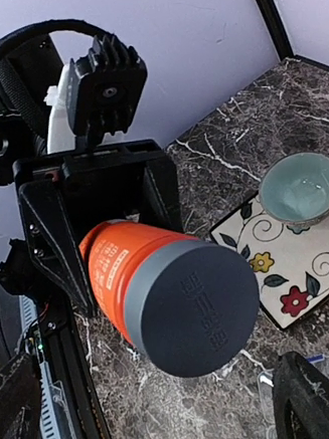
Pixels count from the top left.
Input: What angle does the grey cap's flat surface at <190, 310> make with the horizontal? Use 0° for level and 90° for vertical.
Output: 68 degrees
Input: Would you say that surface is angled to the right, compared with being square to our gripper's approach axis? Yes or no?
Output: yes
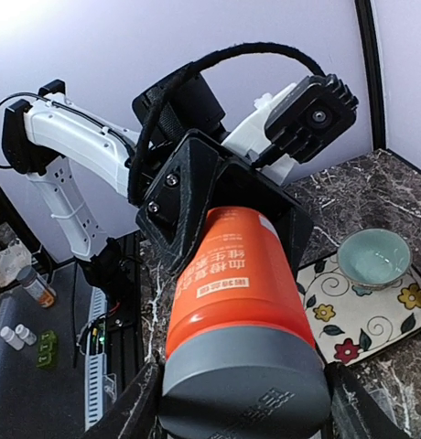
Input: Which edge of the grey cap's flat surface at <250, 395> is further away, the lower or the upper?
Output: lower
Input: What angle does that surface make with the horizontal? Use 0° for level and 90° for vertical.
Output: 68 degrees
